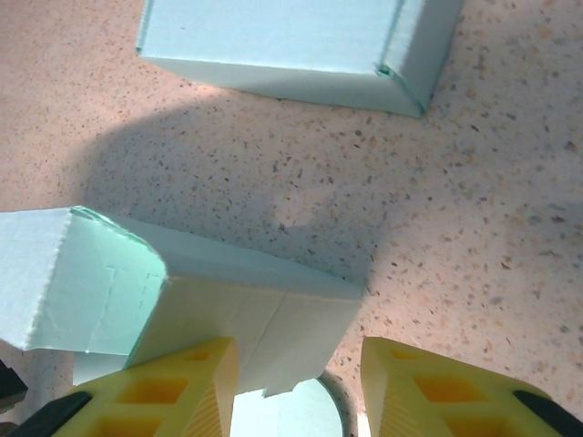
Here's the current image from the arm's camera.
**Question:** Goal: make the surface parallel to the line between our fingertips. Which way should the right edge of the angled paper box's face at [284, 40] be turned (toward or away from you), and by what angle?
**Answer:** Turn it 34° away from me.

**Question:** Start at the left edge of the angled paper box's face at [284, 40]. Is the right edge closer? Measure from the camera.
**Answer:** Yes.

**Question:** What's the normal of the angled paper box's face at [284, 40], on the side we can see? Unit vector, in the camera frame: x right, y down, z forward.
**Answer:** (-0.57, -0.06, -0.82)

